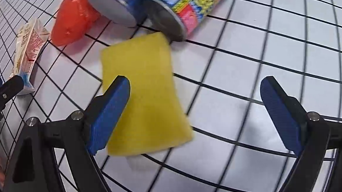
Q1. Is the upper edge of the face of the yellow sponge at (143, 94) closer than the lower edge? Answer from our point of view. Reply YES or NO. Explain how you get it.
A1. Normal (right, down, forward): x=-0.22, y=-0.27, z=-0.94
Result: NO

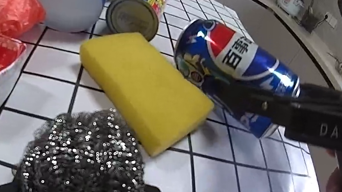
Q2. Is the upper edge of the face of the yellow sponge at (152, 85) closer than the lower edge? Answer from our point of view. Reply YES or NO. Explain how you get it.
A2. Normal (right, down, forward): x=0.40, y=-0.62, z=-0.67
Result: NO

